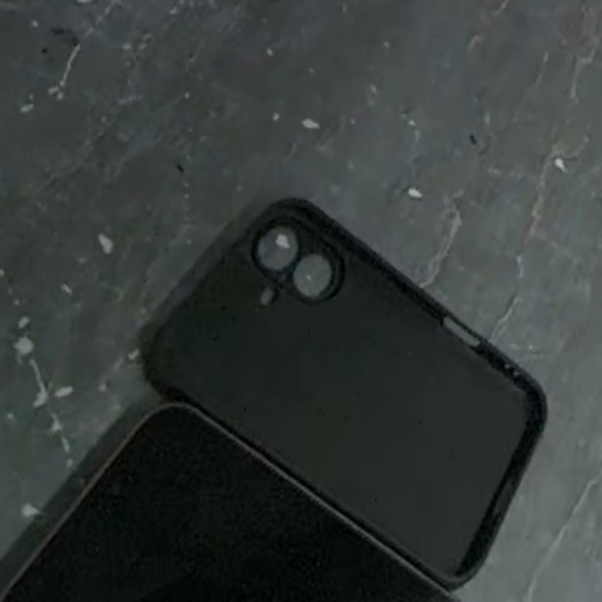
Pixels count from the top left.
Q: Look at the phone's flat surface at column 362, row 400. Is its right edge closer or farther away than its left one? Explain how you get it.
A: Normal (right, down, forward): (0.36, -0.39, -0.85)
Result: Farther away
